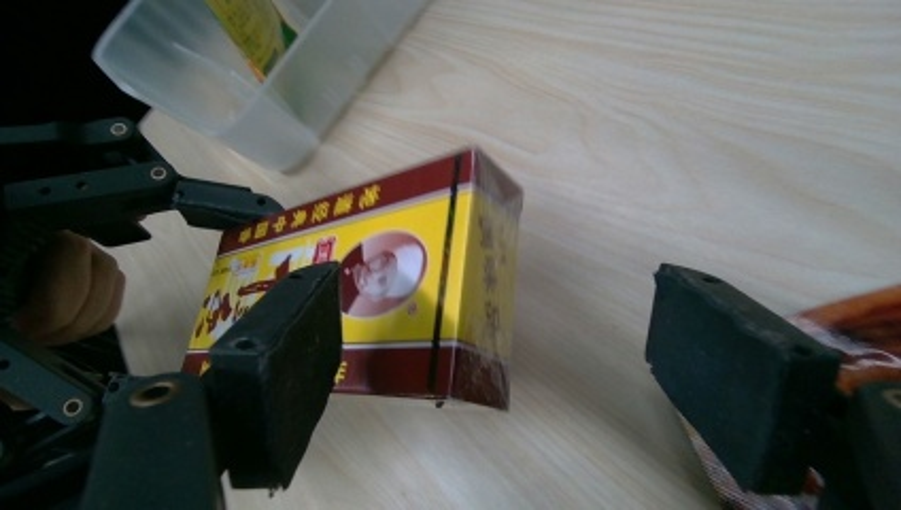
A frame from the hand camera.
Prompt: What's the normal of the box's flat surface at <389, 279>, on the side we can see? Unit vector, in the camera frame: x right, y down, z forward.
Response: [-0.57, -0.33, -0.75]

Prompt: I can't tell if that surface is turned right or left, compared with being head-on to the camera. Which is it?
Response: left

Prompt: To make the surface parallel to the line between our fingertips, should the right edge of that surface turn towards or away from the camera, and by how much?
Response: turn it 35 degrees away from the camera

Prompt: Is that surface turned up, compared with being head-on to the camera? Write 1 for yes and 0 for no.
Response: 1

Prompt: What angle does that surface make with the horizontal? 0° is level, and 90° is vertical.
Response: 7 degrees

